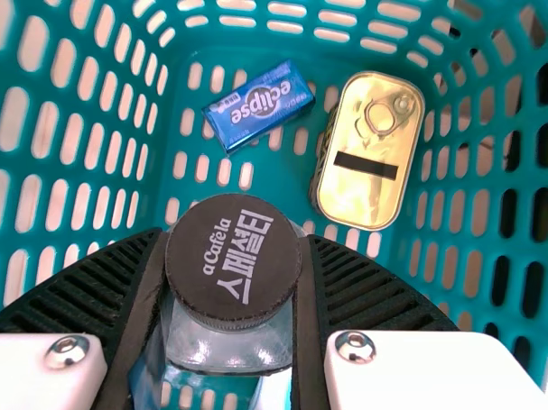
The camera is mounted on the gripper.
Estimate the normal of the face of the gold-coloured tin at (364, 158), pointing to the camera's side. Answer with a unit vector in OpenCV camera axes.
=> [0.05, -0.02, -1.00]
